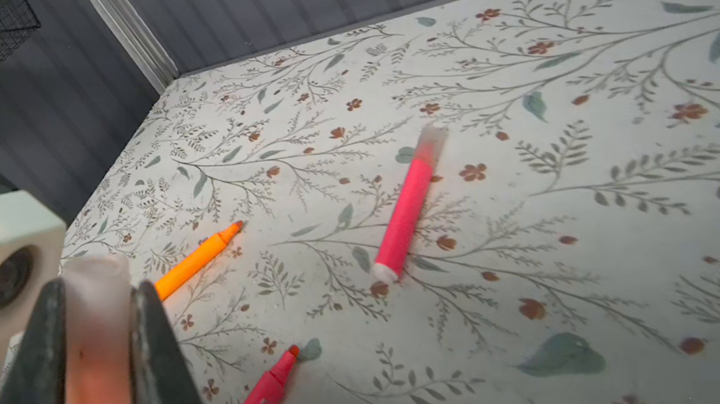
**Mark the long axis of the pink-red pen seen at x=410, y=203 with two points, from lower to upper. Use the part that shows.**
x=383, y=282 and x=436, y=125

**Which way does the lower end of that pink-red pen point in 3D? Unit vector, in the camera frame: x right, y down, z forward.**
[-0.34, 0.77, -0.54]

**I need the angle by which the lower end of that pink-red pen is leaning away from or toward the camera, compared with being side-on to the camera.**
35 degrees toward

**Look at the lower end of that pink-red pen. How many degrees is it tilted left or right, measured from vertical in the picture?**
19 degrees left

